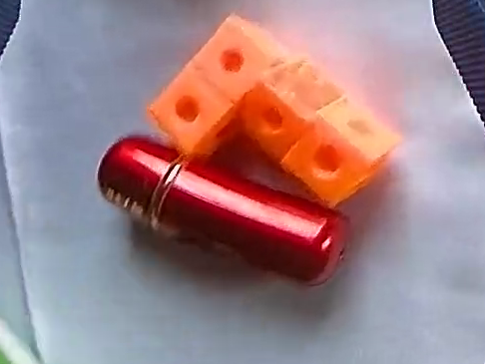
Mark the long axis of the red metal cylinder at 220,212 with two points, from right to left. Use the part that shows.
343,254 and 102,159
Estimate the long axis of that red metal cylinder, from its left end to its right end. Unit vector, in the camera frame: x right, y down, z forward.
x=0.90, y=0.37, z=-0.24
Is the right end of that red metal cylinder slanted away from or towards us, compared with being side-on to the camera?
Towards us.
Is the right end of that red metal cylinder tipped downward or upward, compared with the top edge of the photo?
Downward.
